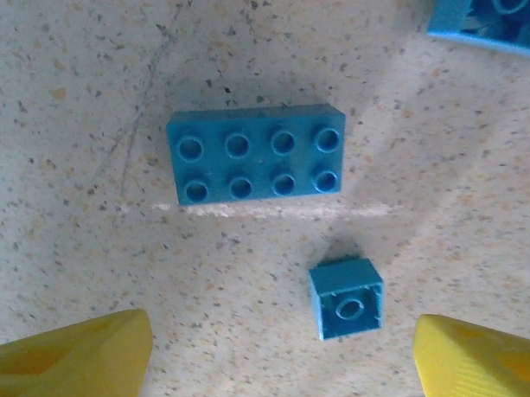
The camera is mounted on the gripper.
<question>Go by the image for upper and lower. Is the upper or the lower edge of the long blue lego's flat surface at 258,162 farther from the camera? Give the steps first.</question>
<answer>Normal (right, down, forward): [0.11, 0.39, -0.91]
Result: Lower</answer>
